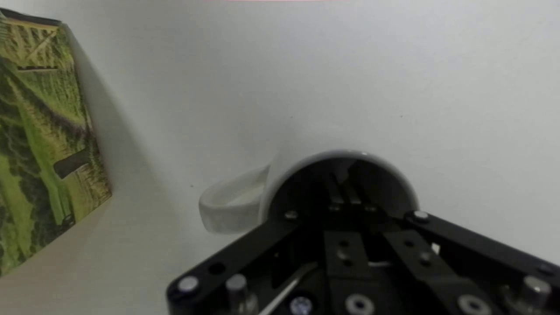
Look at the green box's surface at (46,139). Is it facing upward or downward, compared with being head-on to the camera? Upward.
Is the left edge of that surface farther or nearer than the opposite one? Nearer.
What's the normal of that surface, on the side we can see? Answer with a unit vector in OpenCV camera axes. x=1.00, y=-0.09, z=-0.02
